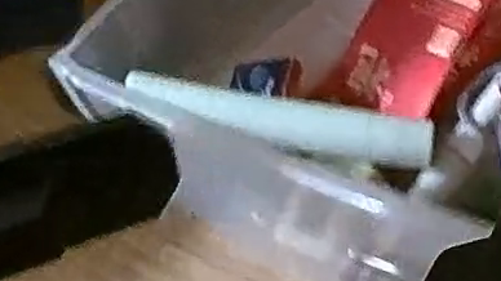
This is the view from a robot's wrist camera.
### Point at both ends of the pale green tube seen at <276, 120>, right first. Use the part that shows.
<432, 152> and <124, 82>

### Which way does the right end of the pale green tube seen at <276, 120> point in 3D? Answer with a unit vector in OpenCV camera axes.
x=0.98, y=0.19, z=-0.09

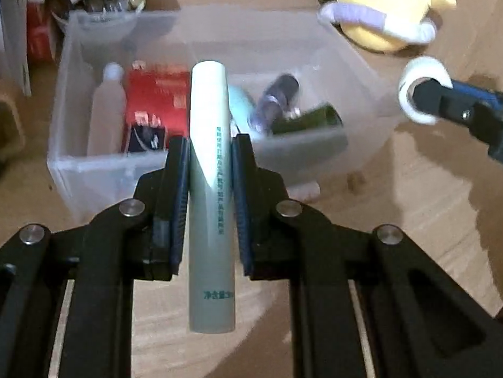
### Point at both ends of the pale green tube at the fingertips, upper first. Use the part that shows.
<210, 61> and <210, 333>

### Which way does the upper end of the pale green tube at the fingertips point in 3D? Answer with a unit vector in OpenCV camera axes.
x=-0.05, y=-0.97, z=0.24

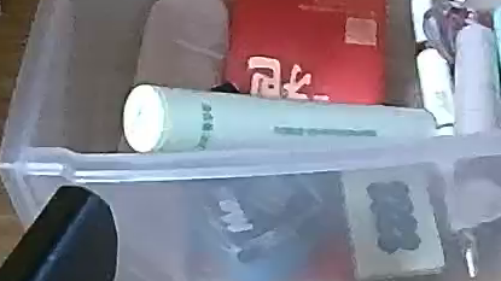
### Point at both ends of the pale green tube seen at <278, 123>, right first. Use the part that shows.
<435, 122> and <122, 120>

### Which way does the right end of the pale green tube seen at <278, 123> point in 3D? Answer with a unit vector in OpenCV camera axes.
x=0.77, y=-0.01, z=0.64

